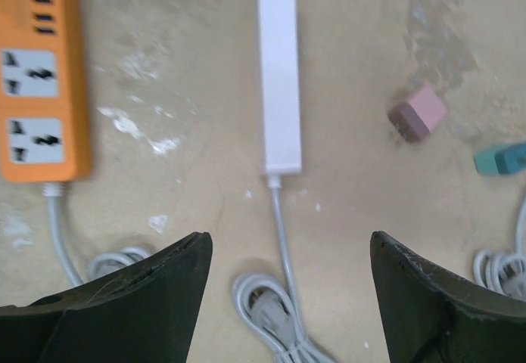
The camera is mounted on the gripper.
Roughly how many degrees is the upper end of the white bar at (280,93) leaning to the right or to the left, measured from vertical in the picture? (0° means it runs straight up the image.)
Left by 4°
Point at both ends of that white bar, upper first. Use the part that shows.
(274,0) and (286,174)
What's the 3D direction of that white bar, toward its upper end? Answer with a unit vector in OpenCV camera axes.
x=-0.07, y=-1.00, z=-0.05
